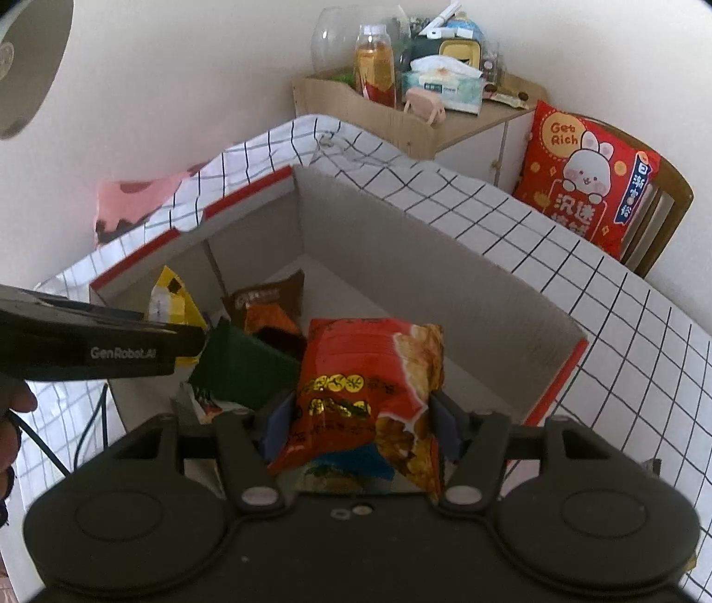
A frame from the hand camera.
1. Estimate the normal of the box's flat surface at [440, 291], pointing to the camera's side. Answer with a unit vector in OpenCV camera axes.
x=-0.73, y=0.48, z=-0.48
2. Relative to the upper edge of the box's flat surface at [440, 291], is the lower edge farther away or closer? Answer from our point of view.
Farther away
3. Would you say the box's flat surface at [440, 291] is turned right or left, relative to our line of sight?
Left
